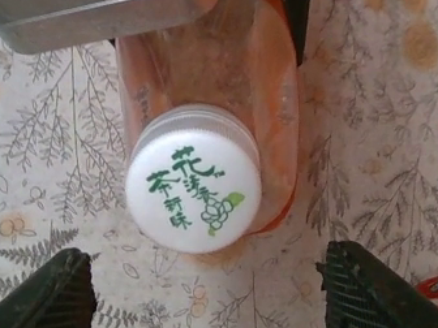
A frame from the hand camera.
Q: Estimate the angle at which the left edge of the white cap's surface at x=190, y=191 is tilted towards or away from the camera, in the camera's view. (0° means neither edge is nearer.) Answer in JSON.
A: {"direction": "away", "degrees": 3}
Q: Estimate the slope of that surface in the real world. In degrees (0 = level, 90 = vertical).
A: 32 deg
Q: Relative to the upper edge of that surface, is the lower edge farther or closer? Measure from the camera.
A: farther
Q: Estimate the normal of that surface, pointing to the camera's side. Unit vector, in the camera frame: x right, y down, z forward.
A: [0.01, 0.42, -0.91]
